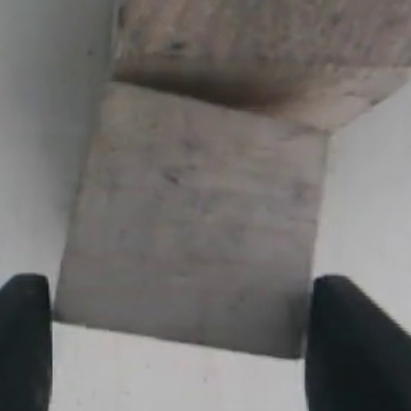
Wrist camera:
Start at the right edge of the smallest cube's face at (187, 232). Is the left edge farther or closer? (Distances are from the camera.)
closer
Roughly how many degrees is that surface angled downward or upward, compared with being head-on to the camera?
up by 4 degrees
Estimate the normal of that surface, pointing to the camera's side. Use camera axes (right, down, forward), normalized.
x=0.17, y=-0.11, z=-0.98
